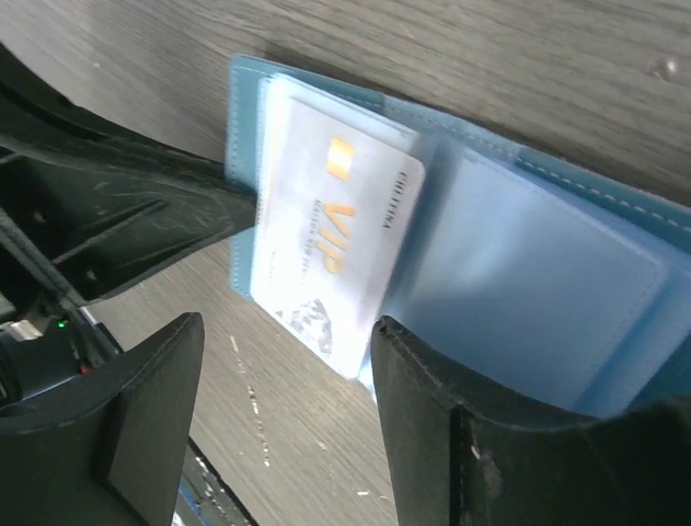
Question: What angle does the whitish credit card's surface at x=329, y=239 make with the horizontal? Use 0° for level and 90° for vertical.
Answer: 1°

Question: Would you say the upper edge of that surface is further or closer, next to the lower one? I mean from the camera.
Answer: Closer

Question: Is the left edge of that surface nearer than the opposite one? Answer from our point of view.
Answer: Nope

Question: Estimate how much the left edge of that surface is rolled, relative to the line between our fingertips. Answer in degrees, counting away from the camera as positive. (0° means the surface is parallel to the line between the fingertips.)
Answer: 46

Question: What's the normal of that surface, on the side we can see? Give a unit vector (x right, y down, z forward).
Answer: x=-0.65, y=0.29, z=-0.70

